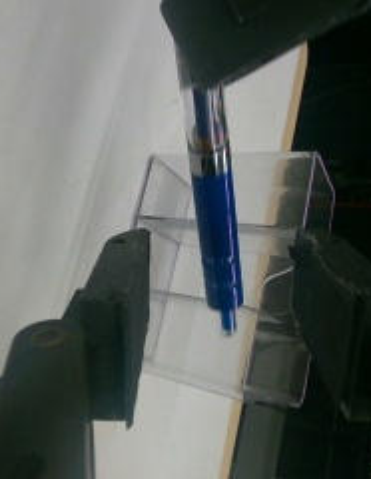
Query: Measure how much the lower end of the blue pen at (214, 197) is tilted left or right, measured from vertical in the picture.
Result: right by 6 degrees
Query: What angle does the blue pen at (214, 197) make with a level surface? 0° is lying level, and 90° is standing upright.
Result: 2 degrees
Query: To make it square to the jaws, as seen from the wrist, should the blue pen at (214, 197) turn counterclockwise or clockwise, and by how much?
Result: turn it clockwise by 8 degrees
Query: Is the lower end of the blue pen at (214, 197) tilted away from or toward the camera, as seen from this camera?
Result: away from the camera
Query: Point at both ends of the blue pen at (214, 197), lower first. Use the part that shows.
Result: (229, 334) and (198, 53)
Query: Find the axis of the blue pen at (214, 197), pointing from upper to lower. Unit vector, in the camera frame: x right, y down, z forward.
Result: [0.13, 0.94, 0.31]
